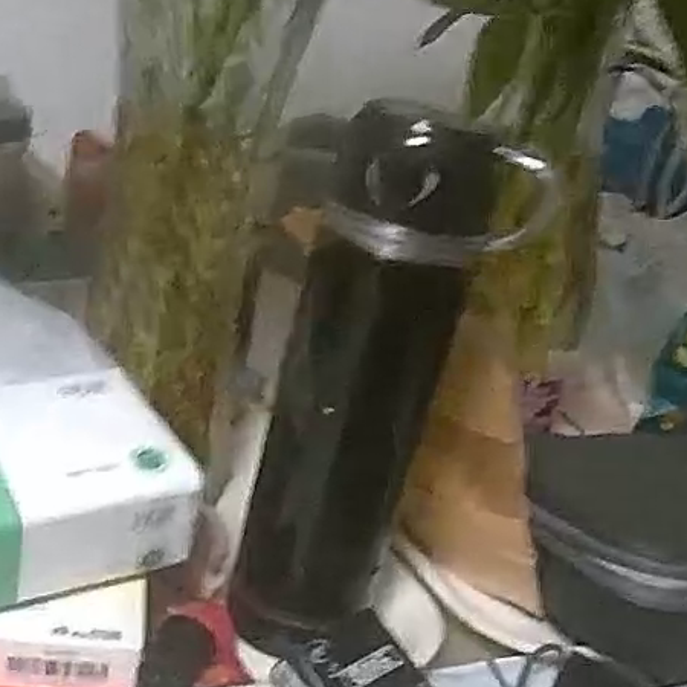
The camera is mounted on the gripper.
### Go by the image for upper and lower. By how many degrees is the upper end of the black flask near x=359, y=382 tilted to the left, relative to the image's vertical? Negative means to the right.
-17

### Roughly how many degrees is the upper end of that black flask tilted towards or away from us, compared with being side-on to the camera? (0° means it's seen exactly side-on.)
Towards us by 23°.

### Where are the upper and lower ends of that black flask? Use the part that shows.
x=442, y=114 and x=278, y=653

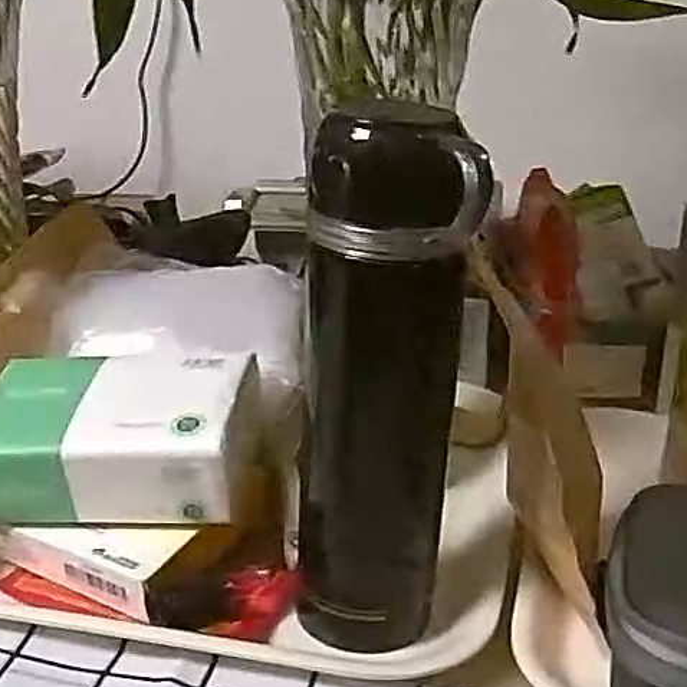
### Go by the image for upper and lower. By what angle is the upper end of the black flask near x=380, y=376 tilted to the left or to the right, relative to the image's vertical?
To the right by 4°.

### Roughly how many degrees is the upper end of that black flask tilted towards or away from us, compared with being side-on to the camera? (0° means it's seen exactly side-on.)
Towards us by 27°.

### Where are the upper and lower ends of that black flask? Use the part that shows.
x=395, y=102 and x=360, y=652

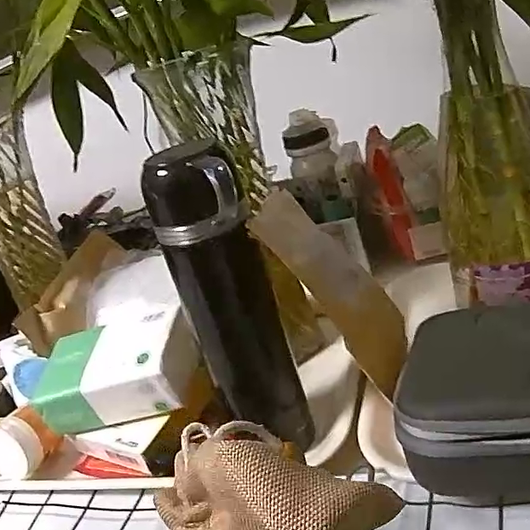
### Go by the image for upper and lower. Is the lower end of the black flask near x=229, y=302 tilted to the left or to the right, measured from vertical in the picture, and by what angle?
To the right by 21°.

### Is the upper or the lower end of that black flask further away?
The lower end.

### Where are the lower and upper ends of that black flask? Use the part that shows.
x=287, y=457 and x=172, y=148

